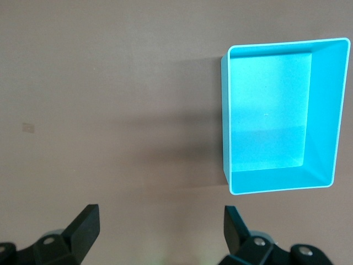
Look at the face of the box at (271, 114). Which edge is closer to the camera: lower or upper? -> upper
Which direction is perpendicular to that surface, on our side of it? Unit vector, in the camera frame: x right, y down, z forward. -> x=0.02, y=0.24, z=-0.97
